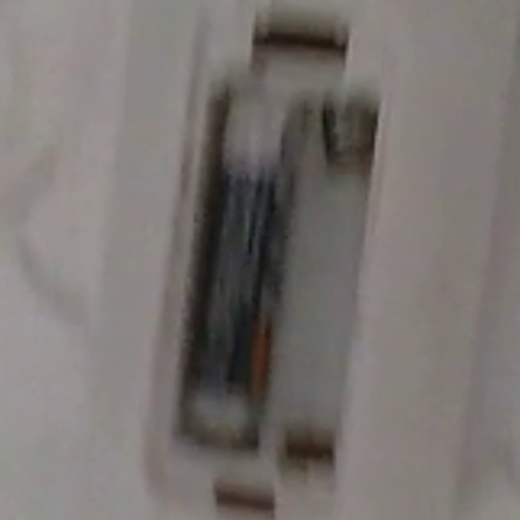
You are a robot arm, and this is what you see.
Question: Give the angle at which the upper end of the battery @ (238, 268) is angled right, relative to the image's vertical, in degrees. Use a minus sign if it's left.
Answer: 4

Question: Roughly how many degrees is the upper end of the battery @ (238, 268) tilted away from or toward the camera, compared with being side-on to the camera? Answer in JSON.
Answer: {"direction": "none", "degrees": 0}

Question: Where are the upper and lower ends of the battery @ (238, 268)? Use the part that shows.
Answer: (251, 85) and (225, 448)

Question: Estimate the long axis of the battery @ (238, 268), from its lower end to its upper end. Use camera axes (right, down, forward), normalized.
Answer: (0.08, -1.00, 0.01)

